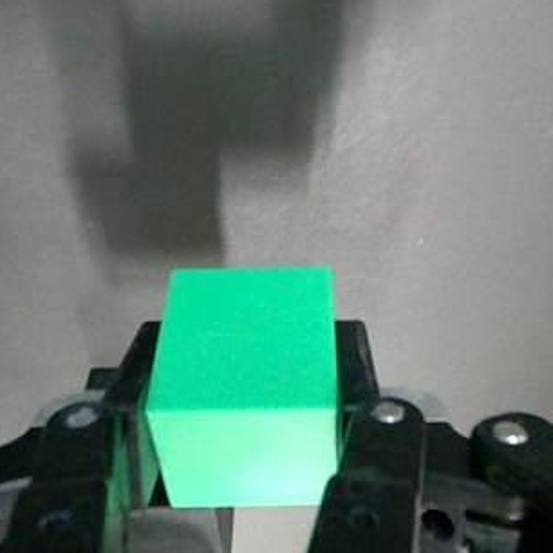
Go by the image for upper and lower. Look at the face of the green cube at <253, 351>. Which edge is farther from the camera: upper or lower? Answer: Upper.
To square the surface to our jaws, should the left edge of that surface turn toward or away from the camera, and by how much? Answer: Turn it away from the camera by 1°.
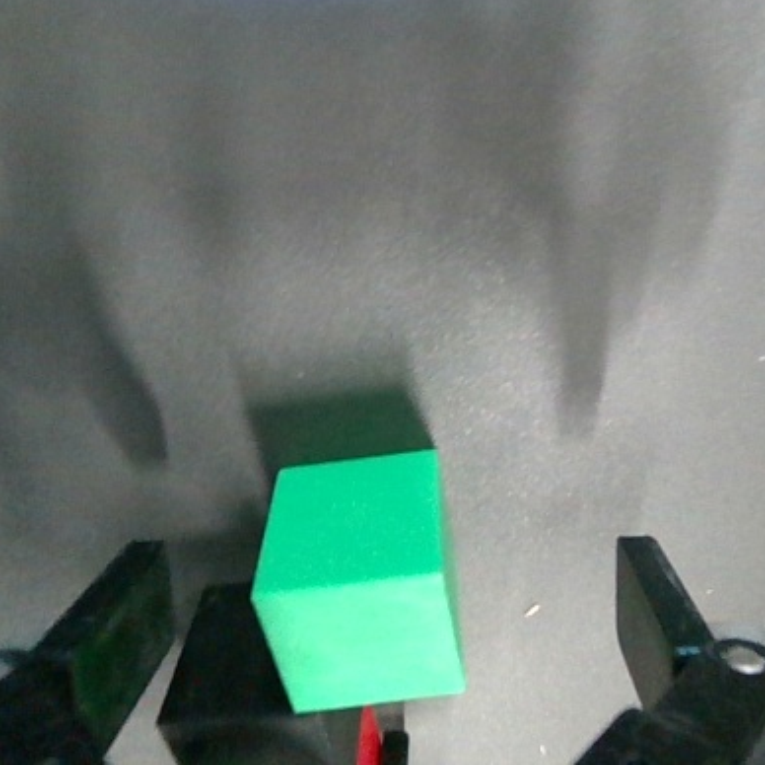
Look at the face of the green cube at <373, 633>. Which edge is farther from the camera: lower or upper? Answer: Lower.
